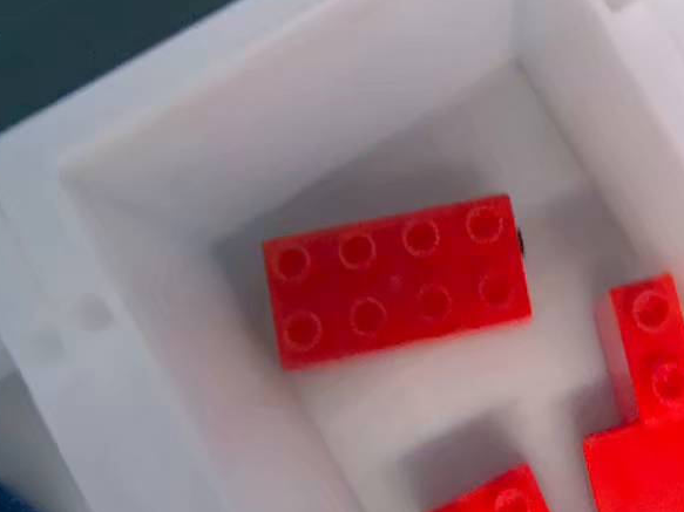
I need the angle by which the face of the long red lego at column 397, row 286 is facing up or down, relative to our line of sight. 2 deg up
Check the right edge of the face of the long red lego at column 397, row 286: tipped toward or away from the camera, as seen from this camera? Toward
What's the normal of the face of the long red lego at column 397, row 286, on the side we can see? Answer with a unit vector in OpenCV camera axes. [-0.25, -0.06, -0.97]
